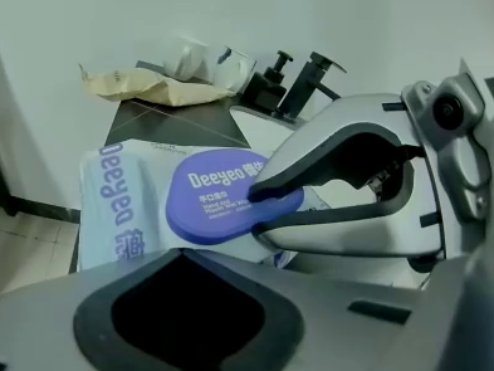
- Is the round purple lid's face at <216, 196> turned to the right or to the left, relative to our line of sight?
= To the right.
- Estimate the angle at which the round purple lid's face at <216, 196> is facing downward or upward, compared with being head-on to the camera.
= 36° upward.
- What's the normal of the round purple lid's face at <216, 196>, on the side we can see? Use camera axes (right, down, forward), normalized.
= (0.43, -0.61, -0.67)
